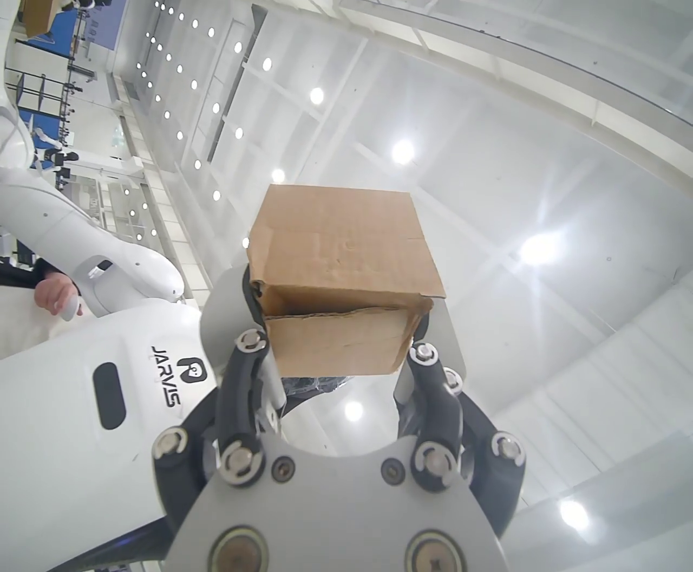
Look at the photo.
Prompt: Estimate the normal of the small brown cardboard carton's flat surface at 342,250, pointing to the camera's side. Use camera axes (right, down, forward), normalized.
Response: x=0.10, y=-0.63, z=-0.77

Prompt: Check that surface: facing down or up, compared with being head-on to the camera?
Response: Up.

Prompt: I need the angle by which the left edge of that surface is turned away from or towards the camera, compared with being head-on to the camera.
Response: Towards by 7 deg.

